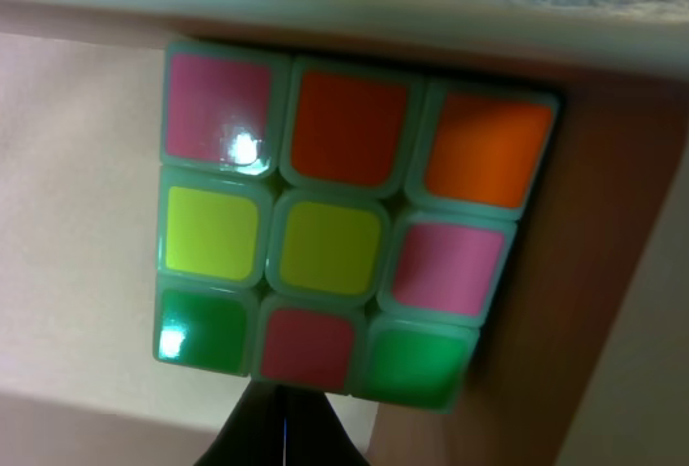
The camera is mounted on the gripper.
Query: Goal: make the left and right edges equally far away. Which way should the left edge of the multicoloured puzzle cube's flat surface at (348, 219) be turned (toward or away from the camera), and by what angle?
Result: turn it away from the camera by 2 degrees
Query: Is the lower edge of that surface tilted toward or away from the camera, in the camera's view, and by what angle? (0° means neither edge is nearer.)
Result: away by 16 degrees
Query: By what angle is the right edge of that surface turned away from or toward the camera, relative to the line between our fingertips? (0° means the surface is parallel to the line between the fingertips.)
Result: toward by 6 degrees
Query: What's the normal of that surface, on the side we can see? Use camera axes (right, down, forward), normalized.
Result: [0.03, 0.31, -0.95]
